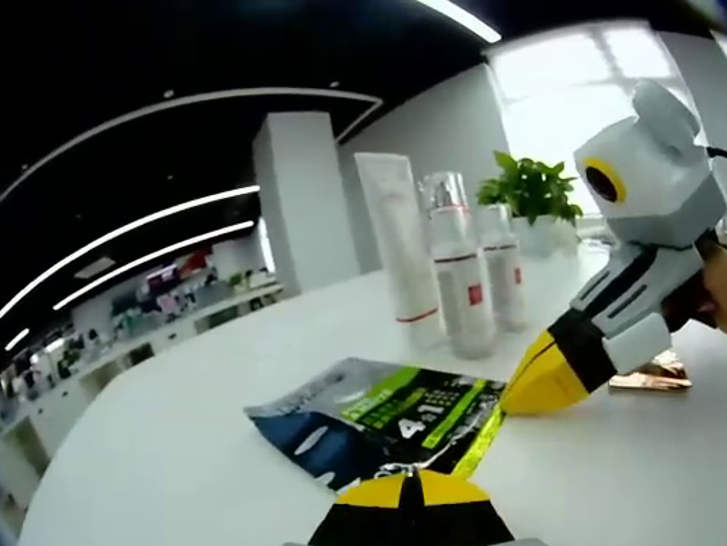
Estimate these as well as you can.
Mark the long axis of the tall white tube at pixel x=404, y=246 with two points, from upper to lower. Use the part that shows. x=375, y=147 and x=430, y=347
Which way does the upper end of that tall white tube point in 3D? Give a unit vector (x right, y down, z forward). x=-0.28, y=-0.96, z=0.01
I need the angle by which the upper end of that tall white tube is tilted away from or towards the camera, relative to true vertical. Away by 4°
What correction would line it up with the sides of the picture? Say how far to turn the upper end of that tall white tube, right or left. Turn it right by 15°
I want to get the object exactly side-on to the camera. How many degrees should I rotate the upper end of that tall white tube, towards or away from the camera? Turn it towards the camera by 4°
